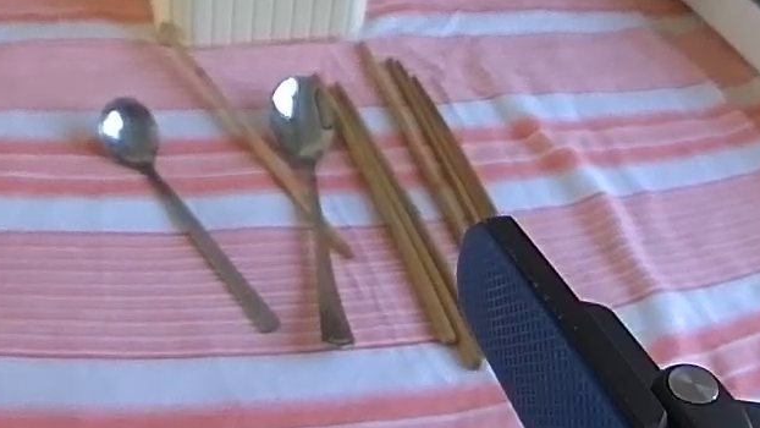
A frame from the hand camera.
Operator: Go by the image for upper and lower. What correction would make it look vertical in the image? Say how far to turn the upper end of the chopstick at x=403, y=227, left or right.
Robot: turn it 26° right
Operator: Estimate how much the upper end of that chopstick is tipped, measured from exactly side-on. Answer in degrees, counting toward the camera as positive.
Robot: -40
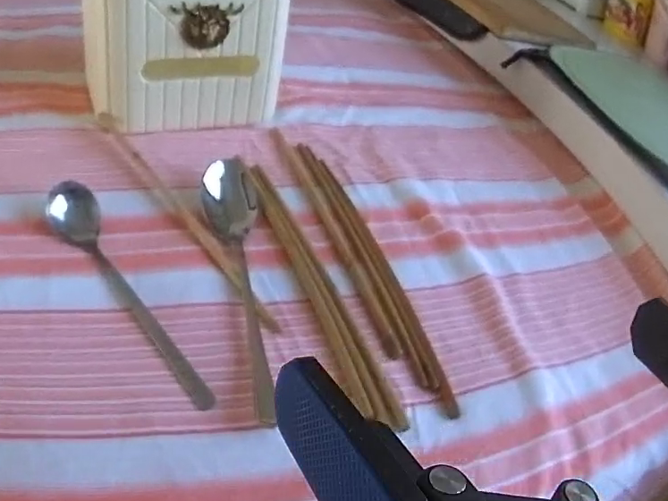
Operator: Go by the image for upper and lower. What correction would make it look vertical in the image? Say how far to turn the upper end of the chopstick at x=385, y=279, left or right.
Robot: turn it 27° right
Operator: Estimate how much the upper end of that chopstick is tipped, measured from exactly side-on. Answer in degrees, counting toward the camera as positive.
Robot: -35
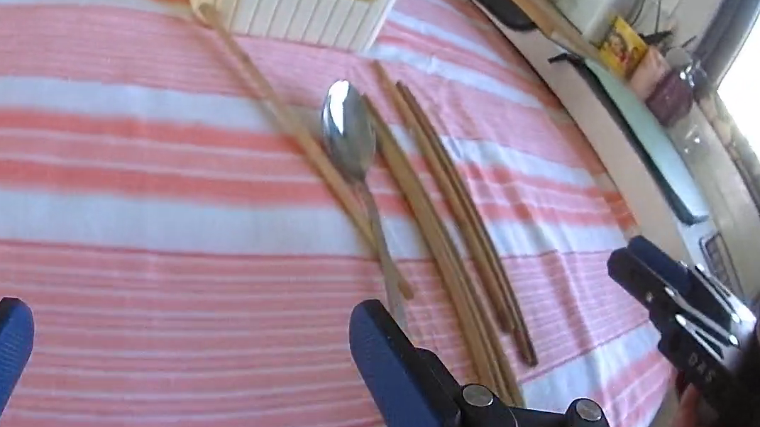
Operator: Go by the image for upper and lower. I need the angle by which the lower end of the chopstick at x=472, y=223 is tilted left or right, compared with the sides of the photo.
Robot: 24° right
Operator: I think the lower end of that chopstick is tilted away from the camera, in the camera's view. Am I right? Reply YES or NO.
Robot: NO
